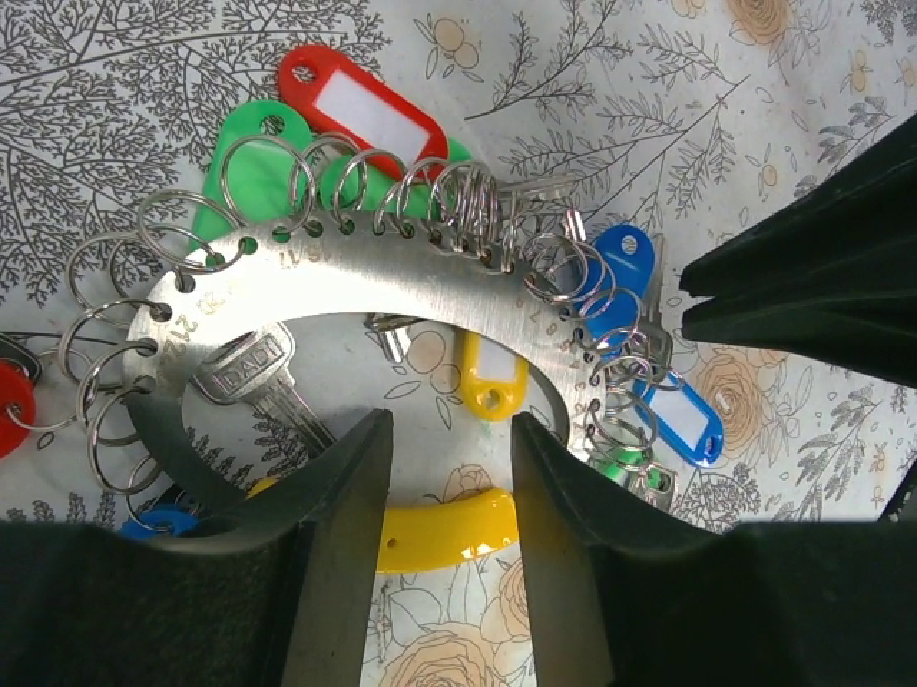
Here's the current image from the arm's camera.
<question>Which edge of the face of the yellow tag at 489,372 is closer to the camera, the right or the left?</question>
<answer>Left.</answer>
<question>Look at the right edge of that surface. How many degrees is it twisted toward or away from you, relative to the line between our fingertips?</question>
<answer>28 deg away.</answer>
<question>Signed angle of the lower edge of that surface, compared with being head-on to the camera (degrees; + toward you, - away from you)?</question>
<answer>-4</answer>
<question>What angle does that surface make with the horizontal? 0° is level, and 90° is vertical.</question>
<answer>4 deg.</answer>
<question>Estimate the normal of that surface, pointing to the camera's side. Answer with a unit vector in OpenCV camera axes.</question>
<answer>(0.47, 0.02, -0.88)</answer>
